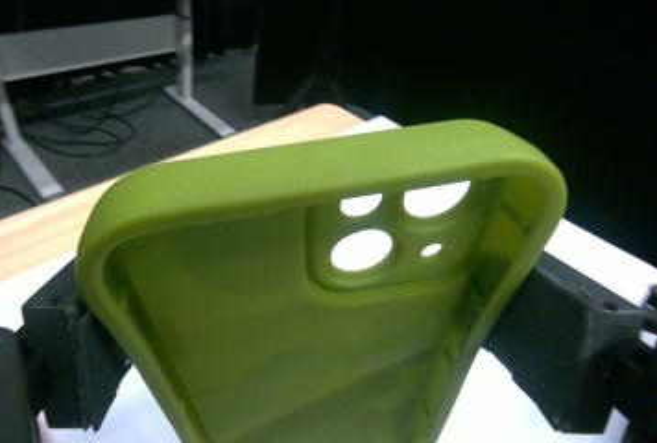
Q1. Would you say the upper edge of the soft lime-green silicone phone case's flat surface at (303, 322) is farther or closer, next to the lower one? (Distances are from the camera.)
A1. Closer.

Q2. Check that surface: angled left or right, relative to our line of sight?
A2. Right.

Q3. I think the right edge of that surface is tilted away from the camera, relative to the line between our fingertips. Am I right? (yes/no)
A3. Yes.

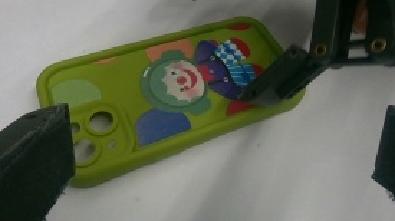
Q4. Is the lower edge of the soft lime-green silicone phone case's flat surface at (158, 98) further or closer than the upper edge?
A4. Closer.

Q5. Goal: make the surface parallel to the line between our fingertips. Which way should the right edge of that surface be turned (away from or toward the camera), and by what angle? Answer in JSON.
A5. {"turn": "toward", "degrees": 6}

